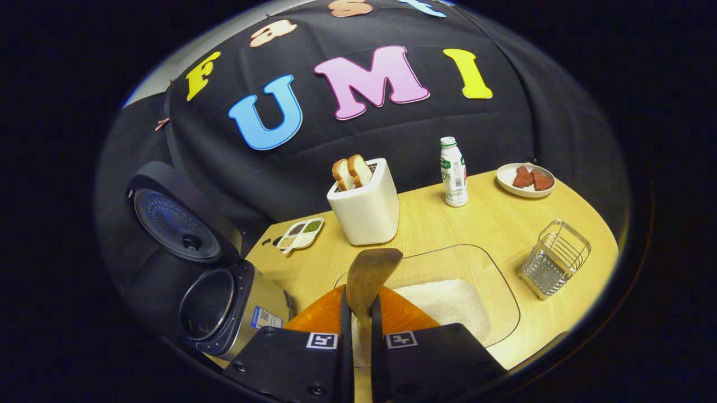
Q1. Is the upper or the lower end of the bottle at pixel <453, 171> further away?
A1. Lower.

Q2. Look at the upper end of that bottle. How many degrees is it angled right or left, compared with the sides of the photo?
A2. 8 deg left.

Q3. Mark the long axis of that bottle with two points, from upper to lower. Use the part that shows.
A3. <446, 136> and <456, 207>

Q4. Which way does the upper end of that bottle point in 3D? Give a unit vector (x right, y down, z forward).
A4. x=-0.28, y=-0.89, z=-0.35

